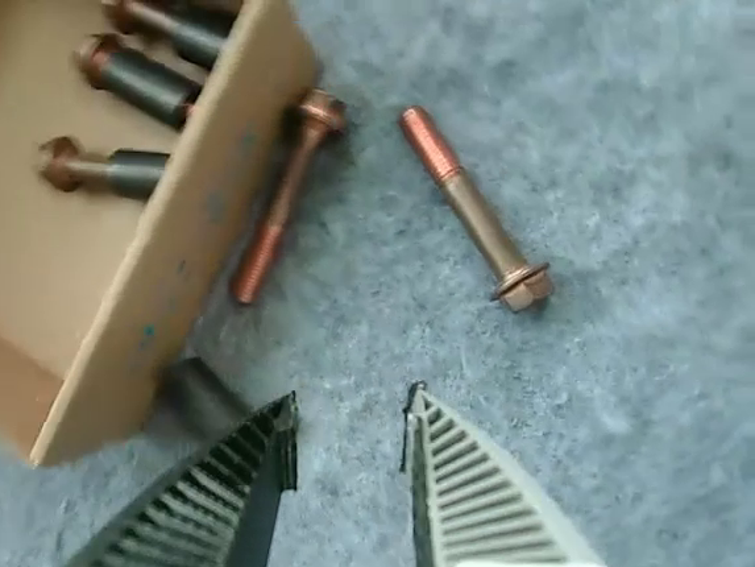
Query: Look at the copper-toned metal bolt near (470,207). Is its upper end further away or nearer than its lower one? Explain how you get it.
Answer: Ends: upper (408,108); lower (532,305)
Axis, lower to upper (right, down, forward): [-0.47, -0.84, 0.26]
Result: Further away
